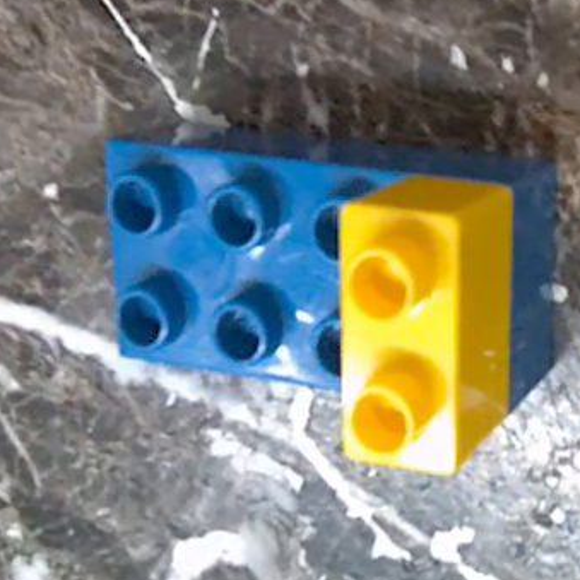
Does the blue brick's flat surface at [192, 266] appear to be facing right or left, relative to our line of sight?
Left
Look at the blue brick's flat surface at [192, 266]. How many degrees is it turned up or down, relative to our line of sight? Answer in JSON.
{"direction": "down", "degrees": 14}
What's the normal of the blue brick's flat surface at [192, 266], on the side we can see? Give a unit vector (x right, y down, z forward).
(-0.50, 0.22, -0.84)
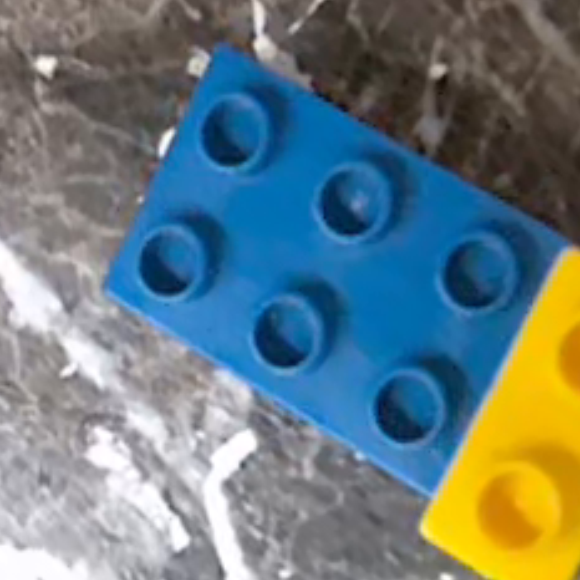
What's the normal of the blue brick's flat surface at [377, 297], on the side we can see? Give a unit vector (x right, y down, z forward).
(-0.23, -0.03, -0.97)
